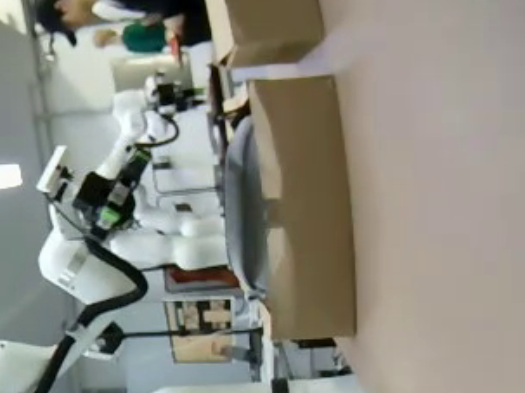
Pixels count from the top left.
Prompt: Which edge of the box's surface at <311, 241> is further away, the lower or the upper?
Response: Lower

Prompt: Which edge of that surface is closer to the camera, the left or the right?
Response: Left

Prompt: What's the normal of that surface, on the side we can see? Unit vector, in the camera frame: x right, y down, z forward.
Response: [0.11, 0.10, -0.99]

